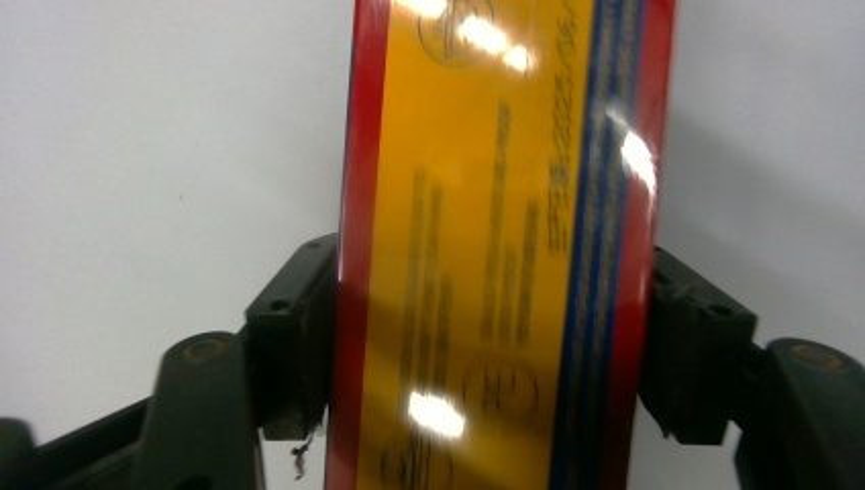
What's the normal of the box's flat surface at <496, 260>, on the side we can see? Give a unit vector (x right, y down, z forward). (-0.02, 0.04, -1.00)
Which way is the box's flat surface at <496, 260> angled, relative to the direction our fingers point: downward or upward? up
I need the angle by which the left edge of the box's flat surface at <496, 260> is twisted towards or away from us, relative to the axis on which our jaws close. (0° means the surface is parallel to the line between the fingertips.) away by 2 degrees
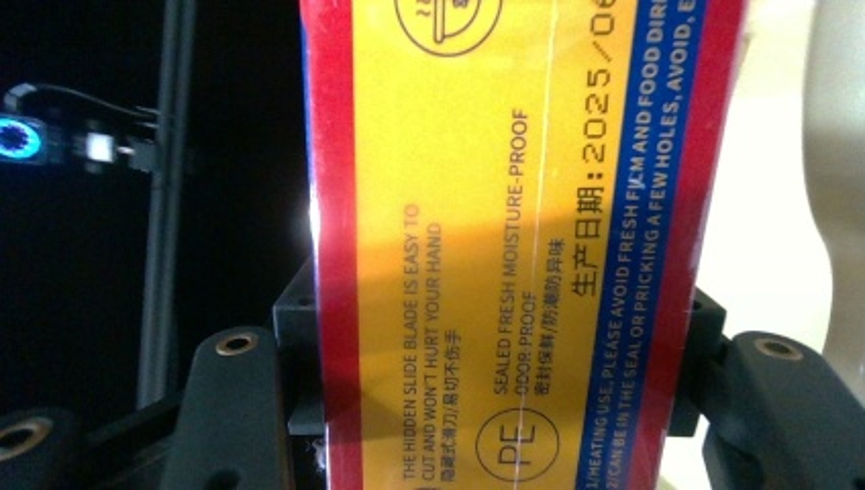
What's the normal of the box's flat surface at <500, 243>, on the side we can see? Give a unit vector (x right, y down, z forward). (-0.01, 0.31, -0.95)
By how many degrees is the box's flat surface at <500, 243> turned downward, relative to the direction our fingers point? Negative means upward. 0
